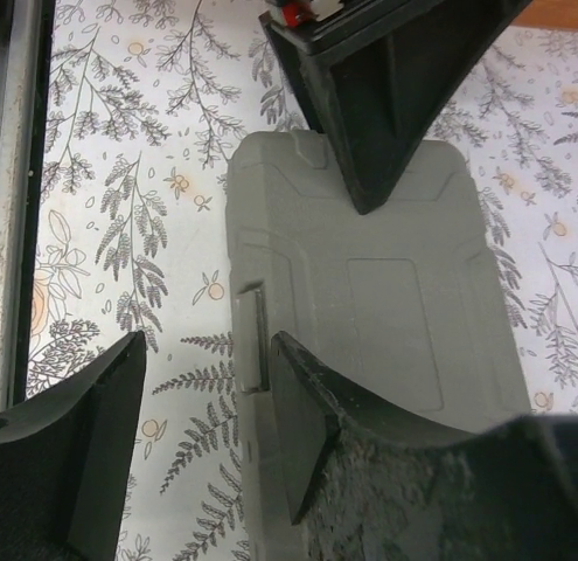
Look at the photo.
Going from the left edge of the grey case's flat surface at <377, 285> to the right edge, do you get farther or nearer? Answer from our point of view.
Farther
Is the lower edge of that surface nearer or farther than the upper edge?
Nearer
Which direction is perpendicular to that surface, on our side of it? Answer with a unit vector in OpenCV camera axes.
[0.28, -0.32, -0.90]
